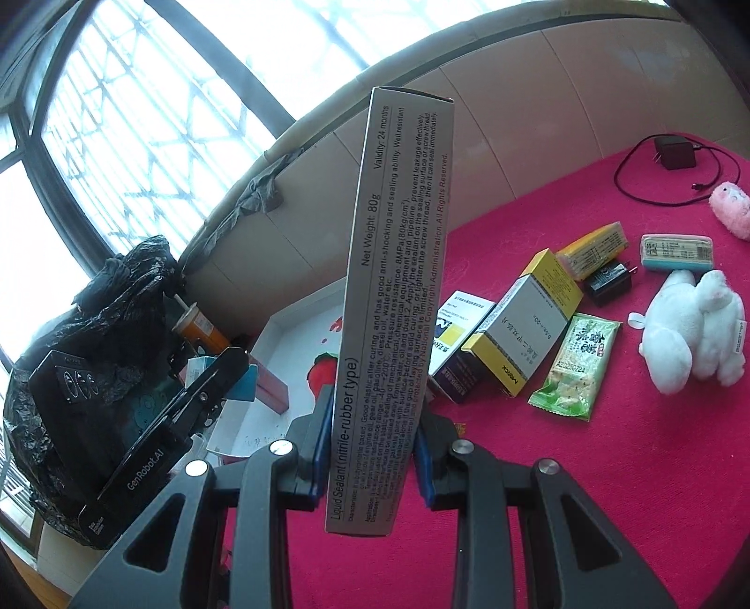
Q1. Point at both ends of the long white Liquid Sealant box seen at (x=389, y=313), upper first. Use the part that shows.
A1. (x=411, y=89) and (x=359, y=536)

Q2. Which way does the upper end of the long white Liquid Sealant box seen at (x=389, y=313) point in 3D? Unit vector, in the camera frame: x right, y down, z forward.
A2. x=0.11, y=-0.99, z=-0.09

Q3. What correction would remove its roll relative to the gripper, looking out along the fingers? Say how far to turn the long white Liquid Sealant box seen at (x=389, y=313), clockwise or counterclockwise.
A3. Turn it 6 deg counterclockwise.

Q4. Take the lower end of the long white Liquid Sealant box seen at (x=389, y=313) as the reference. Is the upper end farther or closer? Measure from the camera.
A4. Closer.

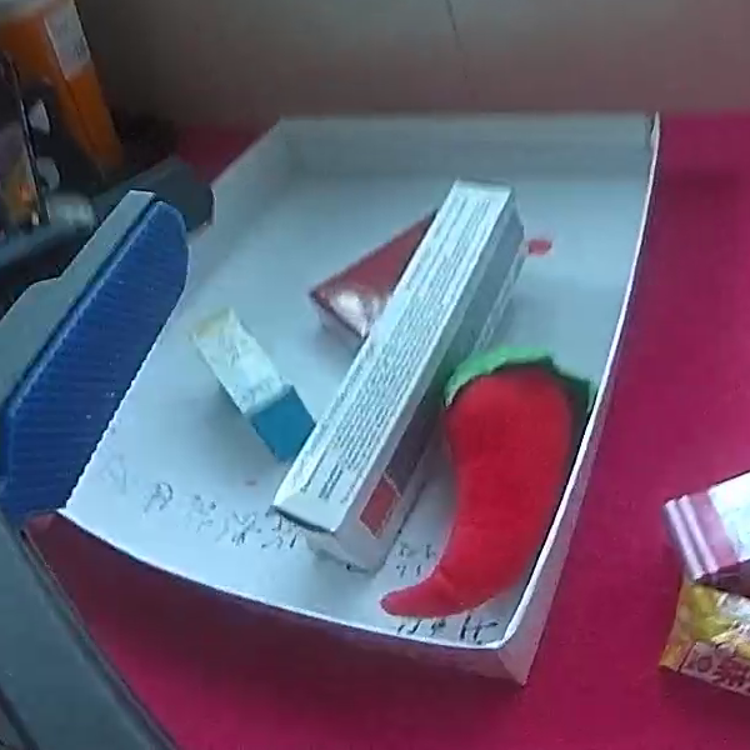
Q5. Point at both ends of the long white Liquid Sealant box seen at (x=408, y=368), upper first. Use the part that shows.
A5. (x=501, y=185) and (x=312, y=546)

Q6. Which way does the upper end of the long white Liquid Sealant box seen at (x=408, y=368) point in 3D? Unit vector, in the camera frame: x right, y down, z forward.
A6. x=0.43, y=-0.81, z=0.40

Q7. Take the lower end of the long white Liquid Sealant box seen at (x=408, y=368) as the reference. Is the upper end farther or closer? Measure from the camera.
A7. Farther.

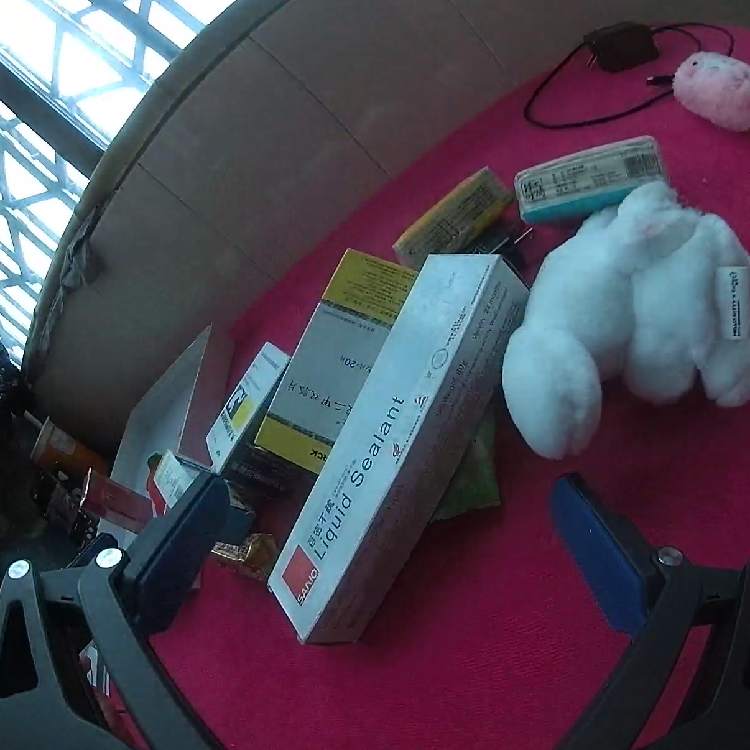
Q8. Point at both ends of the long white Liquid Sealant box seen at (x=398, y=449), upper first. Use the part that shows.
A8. (x=487, y=251) and (x=300, y=641)

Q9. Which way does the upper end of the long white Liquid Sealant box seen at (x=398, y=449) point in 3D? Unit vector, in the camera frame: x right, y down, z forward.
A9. x=0.43, y=-0.90, z=0.04

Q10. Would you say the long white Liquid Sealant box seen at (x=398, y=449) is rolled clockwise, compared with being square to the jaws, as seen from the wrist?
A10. Yes.

